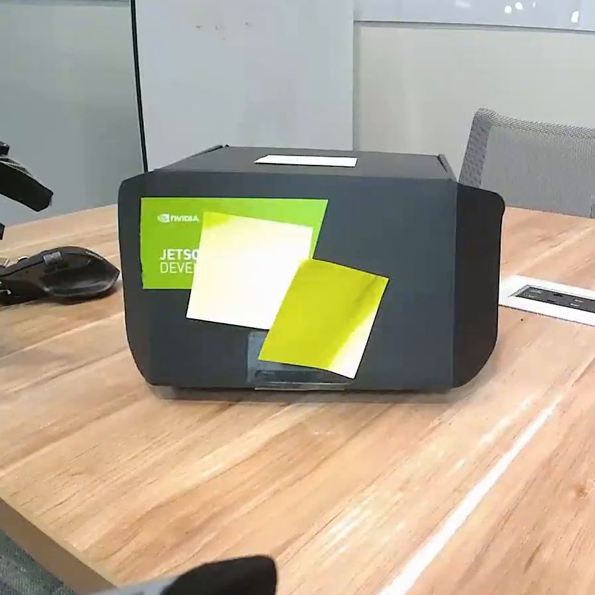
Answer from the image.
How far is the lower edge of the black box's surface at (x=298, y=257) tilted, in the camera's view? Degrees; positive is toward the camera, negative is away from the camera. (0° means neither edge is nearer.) 5
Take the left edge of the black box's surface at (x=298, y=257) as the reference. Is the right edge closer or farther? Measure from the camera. closer
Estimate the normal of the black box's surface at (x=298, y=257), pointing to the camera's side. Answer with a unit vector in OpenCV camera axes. x=-0.17, y=-0.03, z=-0.98
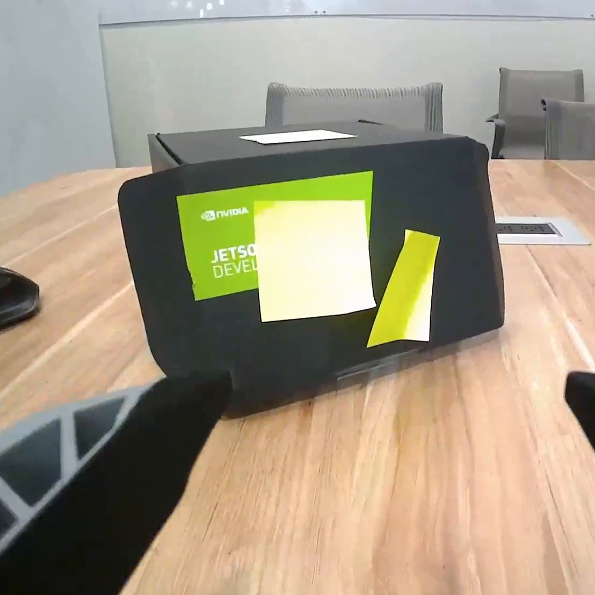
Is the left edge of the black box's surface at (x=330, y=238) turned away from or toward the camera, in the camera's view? toward
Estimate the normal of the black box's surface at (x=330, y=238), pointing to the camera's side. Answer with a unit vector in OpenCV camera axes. x=0.27, y=0.03, z=-0.96
